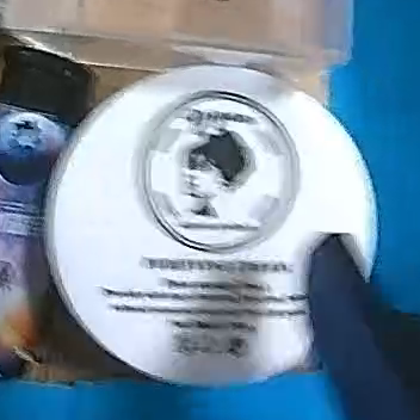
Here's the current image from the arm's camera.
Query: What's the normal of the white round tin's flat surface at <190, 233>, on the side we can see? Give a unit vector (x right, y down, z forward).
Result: x=0.05, y=0.00, z=-1.00
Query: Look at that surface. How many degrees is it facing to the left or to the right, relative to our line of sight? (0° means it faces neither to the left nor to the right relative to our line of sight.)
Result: right by 2 degrees
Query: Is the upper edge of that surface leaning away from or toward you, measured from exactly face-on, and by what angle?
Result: toward by 2 degrees
